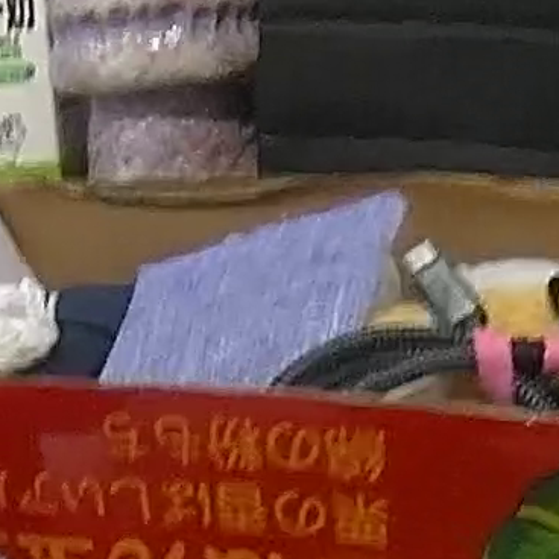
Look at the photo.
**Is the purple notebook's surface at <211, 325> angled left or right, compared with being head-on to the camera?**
Left.

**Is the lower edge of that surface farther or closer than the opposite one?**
Closer.

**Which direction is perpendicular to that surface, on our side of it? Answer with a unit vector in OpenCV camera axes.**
x=-0.60, y=-0.63, z=-0.49

